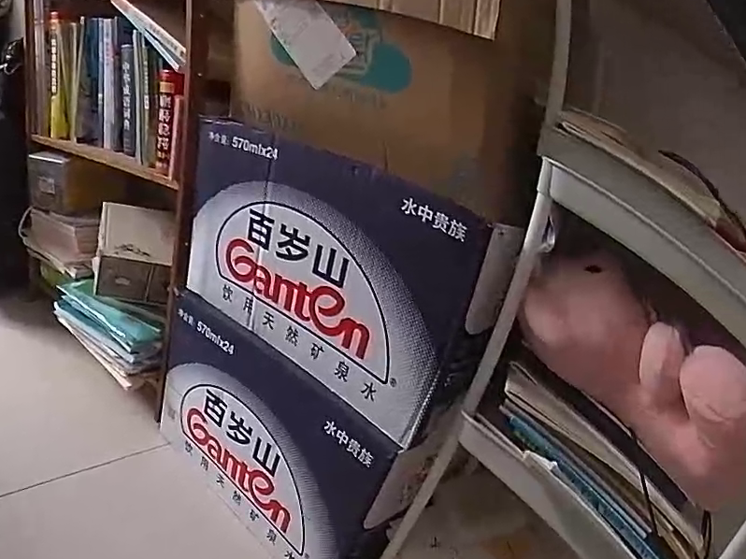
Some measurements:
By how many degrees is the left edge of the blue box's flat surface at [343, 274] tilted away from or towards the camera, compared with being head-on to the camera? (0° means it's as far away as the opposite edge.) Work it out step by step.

Normal (right, down, forward): (-0.56, 0.09, -0.83)
Result: away from the camera by 37°

